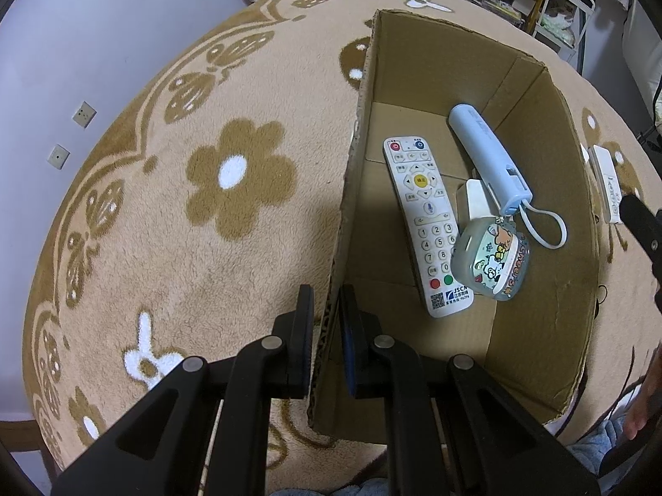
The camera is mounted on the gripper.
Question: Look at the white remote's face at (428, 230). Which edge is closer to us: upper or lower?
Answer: The lower edge.

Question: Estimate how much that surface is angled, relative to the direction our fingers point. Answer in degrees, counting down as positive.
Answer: -32

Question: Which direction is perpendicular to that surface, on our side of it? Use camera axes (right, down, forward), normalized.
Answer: [-0.03, -0.20, -0.98]

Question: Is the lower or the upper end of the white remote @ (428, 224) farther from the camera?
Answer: The upper end.

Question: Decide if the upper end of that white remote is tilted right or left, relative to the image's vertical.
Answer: Left.

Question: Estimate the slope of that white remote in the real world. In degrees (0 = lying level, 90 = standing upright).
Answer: 1 deg.

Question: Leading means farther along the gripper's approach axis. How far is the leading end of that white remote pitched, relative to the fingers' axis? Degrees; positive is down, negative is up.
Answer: -58

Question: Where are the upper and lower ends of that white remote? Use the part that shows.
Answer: (406, 131) and (441, 318)

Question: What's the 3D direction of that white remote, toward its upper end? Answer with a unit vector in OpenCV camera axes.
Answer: [-0.09, -0.98, 0.20]

